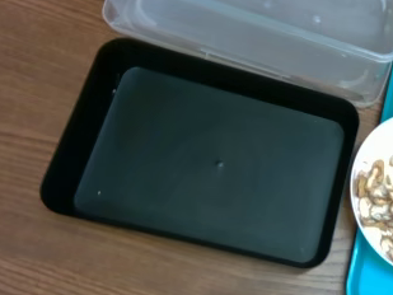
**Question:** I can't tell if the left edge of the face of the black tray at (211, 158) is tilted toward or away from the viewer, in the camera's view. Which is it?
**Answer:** Away from the viewer

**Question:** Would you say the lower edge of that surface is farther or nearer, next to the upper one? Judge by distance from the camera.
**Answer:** Nearer

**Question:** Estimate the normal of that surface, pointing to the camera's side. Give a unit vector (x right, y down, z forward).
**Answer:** x=-0.18, y=-0.34, z=-0.92

